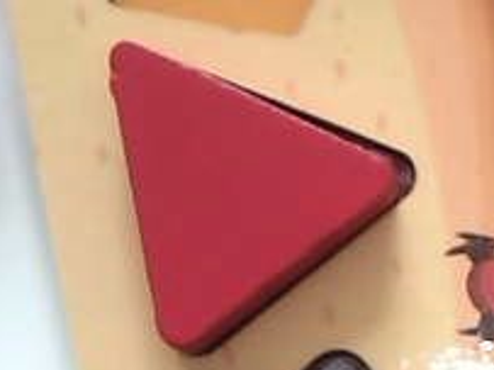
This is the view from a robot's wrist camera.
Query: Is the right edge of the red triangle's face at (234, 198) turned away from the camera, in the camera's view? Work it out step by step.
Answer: Normal (right, down, forward): [-0.20, -0.20, -0.96]
Result: no
